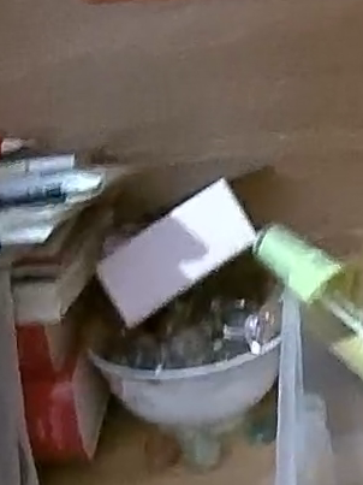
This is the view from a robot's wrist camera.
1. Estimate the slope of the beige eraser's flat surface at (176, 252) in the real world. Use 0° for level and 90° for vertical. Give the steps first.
Normal (right, down, forward): [-0.12, 0.03, -0.99]
Up: [-0.10, -0.95, -0.31]
Result: 73°
